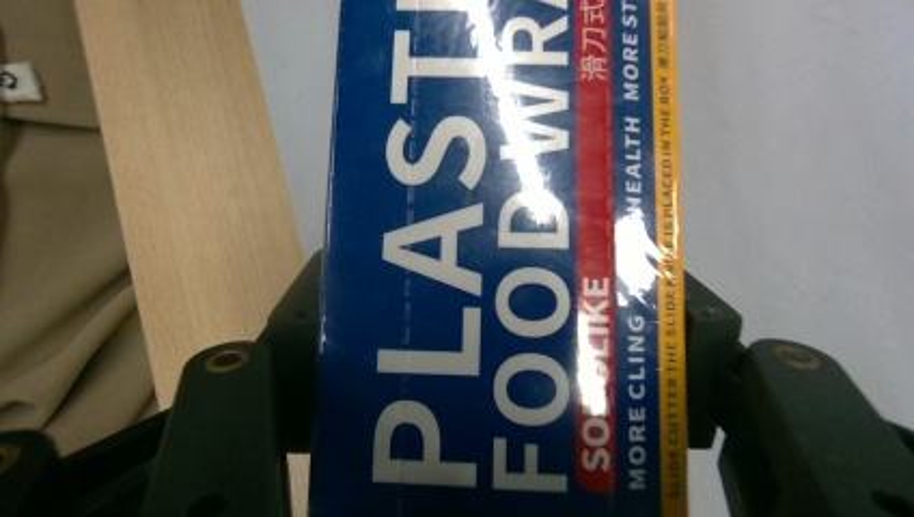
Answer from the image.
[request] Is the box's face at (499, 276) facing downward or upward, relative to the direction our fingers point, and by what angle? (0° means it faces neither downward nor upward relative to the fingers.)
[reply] 25° up
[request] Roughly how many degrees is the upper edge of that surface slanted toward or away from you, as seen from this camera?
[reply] 5° away
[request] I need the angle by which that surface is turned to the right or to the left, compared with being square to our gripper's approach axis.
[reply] 3° left
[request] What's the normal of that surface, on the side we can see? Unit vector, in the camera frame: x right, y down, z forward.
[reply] x=-0.04, y=-0.12, z=-0.99
